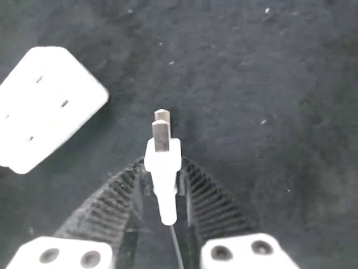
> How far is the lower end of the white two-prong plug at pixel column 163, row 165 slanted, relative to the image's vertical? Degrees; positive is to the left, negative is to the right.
-5
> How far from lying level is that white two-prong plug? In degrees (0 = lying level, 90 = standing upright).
5 degrees
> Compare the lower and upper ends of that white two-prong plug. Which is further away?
lower
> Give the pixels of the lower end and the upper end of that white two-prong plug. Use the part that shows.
column 168, row 225 and column 159, row 109
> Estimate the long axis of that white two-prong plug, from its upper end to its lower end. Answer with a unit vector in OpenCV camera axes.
x=0.06, y=0.97, z=0.24
